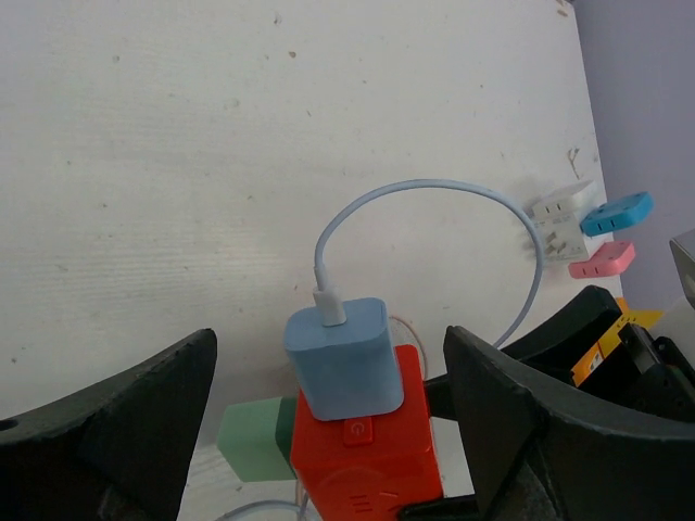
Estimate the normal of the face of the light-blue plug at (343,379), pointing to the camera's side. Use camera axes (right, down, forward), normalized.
x=0.00, y=0.52, z=-0.86
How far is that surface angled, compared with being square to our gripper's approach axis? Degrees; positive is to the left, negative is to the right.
0
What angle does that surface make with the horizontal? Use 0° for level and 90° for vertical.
52 degrees
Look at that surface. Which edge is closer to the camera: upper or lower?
the upper edge
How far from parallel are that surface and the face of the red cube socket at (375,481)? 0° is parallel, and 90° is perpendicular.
2 degrees
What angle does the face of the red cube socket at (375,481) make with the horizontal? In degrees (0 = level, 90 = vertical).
54 degrees
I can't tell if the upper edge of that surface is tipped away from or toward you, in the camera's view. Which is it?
toward me
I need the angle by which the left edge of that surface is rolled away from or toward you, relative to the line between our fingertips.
1 degree away from me
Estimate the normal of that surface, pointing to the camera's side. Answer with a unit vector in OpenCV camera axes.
x=-0.02, y=0.54, z=-0.84
